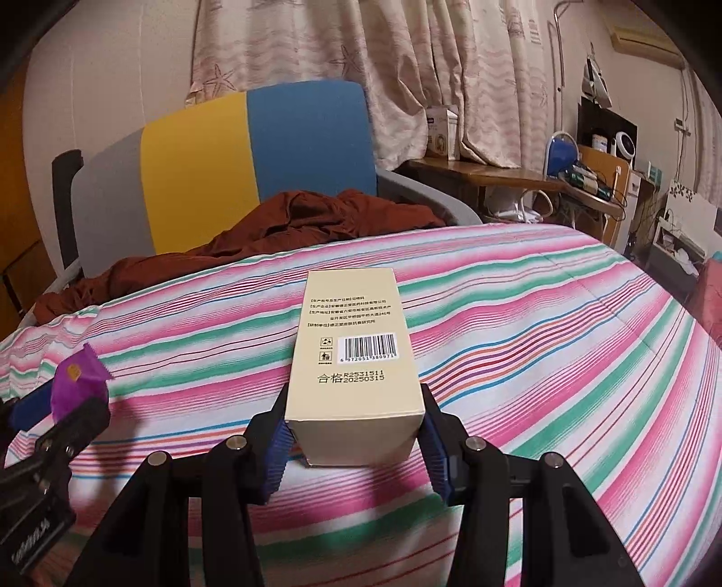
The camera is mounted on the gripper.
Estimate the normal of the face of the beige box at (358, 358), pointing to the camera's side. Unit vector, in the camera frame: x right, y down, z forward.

[-0.04, -0.80, -0.60]

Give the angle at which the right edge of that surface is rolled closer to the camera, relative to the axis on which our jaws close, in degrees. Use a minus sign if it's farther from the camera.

3

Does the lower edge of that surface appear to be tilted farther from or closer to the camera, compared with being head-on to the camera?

closer to the camera

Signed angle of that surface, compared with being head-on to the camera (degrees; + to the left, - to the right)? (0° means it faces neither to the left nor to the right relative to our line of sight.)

3

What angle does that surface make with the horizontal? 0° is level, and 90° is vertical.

3 degrees

